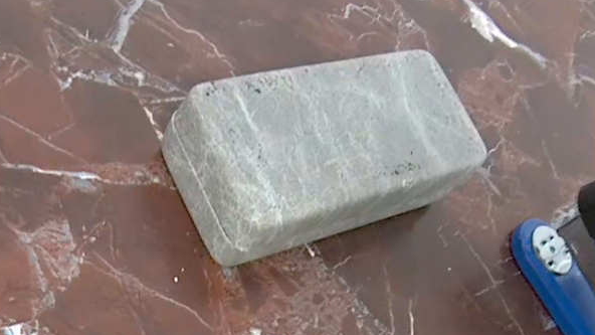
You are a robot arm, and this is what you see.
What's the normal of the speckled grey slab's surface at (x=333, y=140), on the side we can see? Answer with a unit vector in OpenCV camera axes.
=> [0.53, -0.59, -0.62]
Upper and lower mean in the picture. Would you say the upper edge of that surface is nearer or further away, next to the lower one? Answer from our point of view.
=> further away
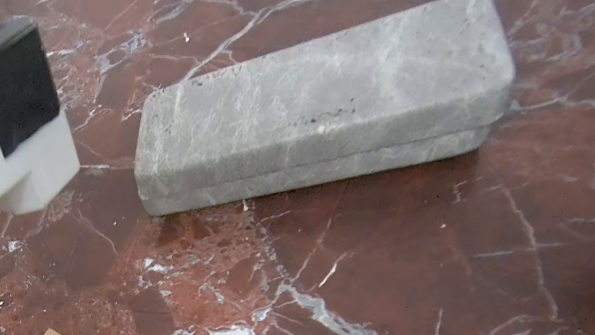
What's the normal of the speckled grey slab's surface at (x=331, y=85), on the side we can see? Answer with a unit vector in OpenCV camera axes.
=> [-0.07, -0.73, -0.68]
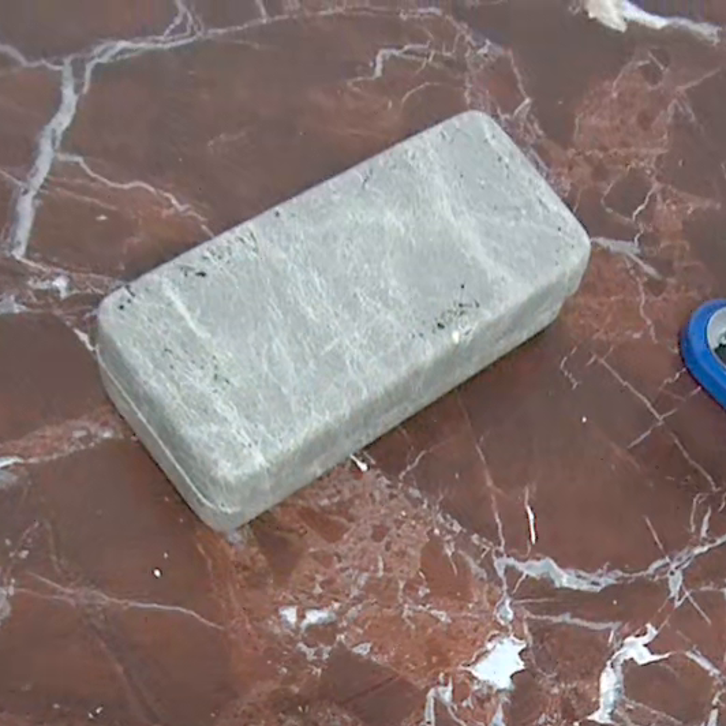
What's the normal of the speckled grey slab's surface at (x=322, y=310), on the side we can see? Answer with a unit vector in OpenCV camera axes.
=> [0.18, -0.60, -0.78]
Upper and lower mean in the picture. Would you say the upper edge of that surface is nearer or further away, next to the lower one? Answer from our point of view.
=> further away
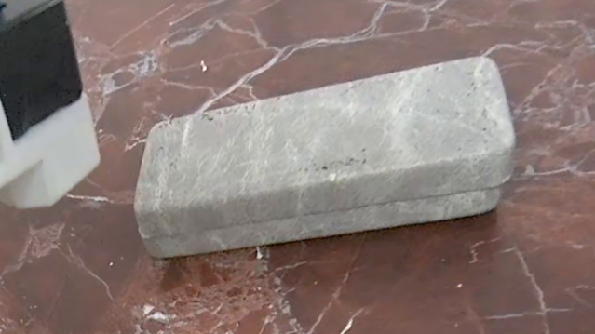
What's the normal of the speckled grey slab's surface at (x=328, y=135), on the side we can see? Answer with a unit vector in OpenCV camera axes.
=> [-0.14, -0.79, -0.60]
